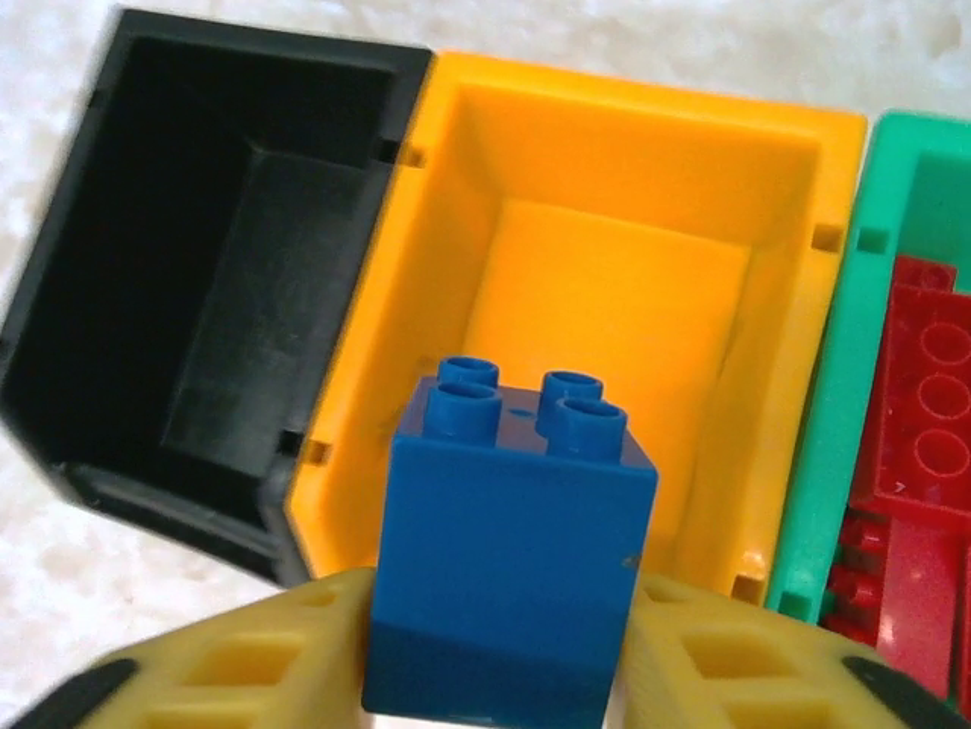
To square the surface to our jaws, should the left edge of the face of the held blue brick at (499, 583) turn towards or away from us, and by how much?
Turn it towards us by 2°.

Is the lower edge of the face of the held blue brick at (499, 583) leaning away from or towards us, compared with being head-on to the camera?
Away.

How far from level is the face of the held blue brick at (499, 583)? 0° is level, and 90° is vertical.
27°.

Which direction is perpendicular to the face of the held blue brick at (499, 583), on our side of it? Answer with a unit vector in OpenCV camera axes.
x=-0.04, y=0.25, z=-0.97

